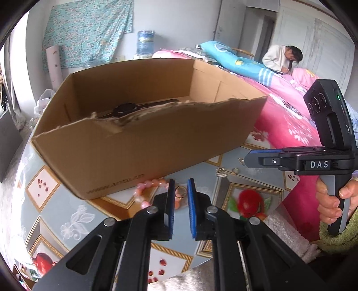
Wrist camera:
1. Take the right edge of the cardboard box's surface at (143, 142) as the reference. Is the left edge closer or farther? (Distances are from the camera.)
Closer.
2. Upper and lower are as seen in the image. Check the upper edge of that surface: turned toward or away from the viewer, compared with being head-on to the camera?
Toward.
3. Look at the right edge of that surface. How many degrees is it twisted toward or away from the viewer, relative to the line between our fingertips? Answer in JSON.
{"direction": "away", "degrees": 28}
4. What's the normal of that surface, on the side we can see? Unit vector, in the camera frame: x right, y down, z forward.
(0.47, 0.69, -0.55)
